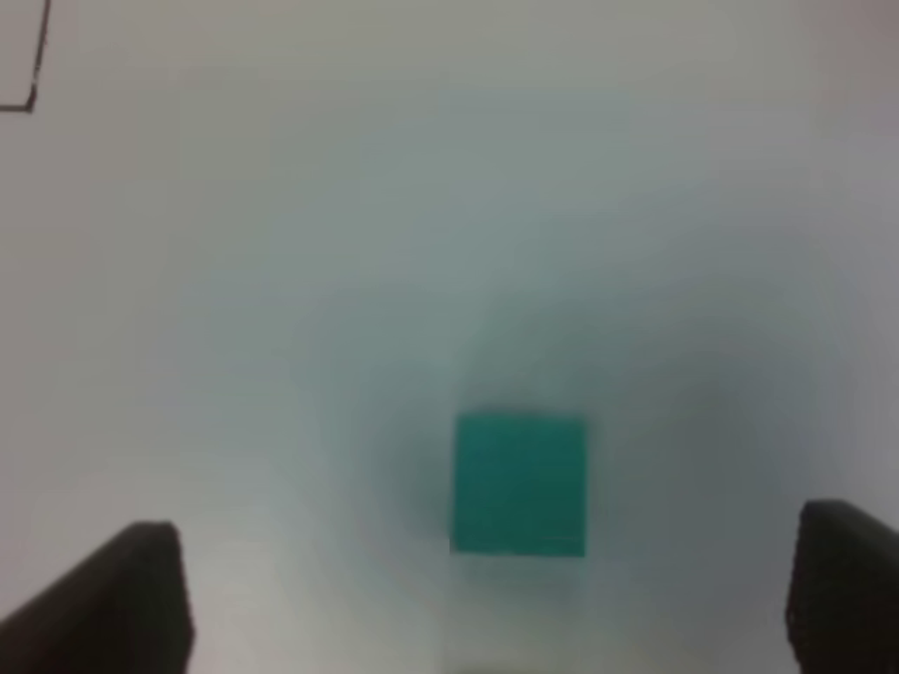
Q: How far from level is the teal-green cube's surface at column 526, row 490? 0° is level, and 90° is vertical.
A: 1°
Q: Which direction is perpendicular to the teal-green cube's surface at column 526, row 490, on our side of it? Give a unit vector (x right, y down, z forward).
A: (0.05, -0.17, -0.98)
